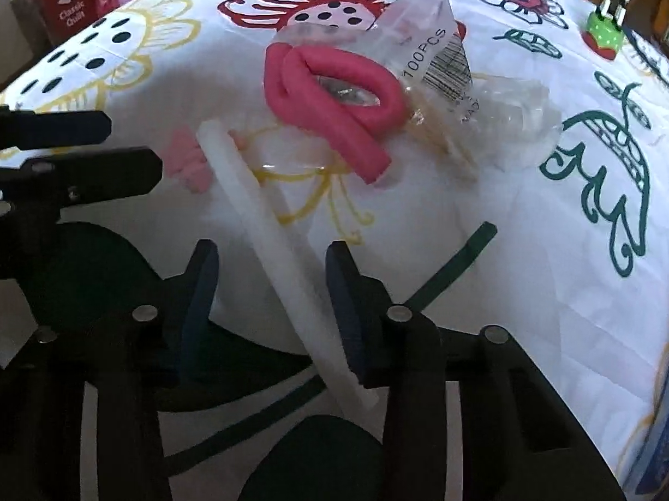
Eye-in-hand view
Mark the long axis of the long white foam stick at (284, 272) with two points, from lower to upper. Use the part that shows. (365, 419) and (207, 120)
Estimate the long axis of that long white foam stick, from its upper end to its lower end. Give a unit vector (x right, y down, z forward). (0.50, 0.82, -0.26)
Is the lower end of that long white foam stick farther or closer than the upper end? Closer.
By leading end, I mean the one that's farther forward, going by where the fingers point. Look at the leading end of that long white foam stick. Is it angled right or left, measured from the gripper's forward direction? Left.
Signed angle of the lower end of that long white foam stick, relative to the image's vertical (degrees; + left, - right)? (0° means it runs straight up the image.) -28
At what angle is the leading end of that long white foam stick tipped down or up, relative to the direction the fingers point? 37° up.
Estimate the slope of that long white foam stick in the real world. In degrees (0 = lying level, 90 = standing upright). 3°.
